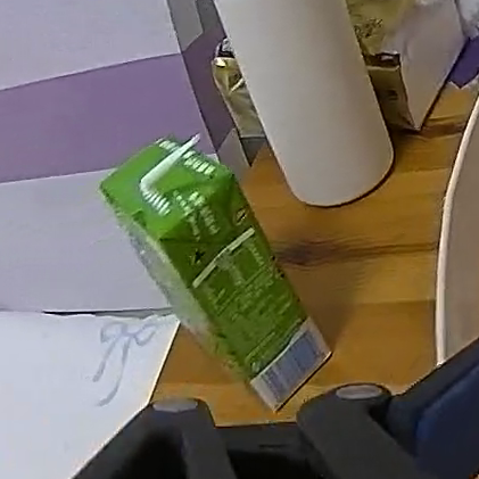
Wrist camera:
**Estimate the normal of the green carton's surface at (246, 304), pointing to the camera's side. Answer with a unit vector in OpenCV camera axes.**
x=0.50, y=0.32, z=-0.80

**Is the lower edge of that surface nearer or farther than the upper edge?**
Farther.

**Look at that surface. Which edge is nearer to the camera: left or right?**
The left edge.

